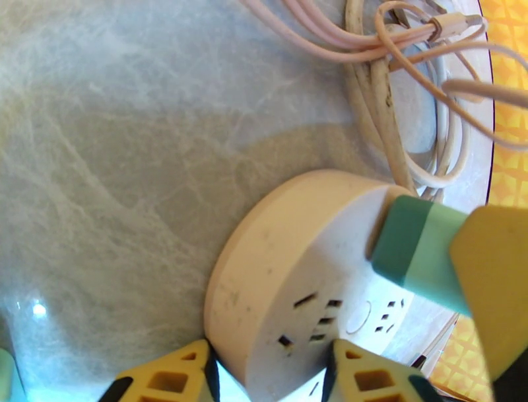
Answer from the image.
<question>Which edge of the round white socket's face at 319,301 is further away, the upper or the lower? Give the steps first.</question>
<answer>Normal (right, down, forward): (0.52, 0.25, -0.82)
Result: Lower.</answer>
